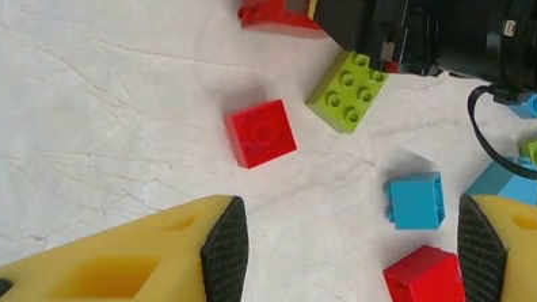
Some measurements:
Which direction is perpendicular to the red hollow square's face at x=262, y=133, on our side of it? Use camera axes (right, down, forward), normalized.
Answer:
(0.37, 0.08, -0.92)
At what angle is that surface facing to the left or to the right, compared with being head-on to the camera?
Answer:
to the right by 21°
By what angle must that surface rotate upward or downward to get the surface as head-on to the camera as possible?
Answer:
turn it upward by 3°
